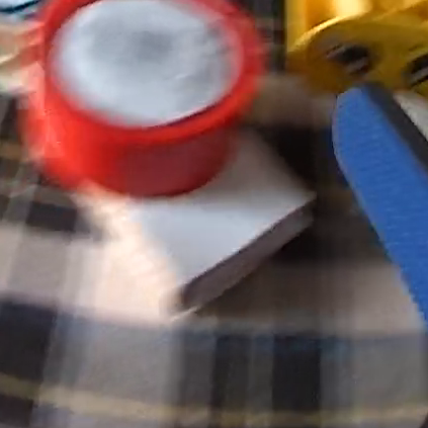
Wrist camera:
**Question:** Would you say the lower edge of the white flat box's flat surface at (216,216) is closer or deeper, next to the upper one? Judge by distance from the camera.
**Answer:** Closer

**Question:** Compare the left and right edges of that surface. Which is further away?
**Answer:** The right edge

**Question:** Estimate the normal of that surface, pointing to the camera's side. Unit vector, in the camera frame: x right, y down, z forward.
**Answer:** [0.19, -0.44, -0.88]

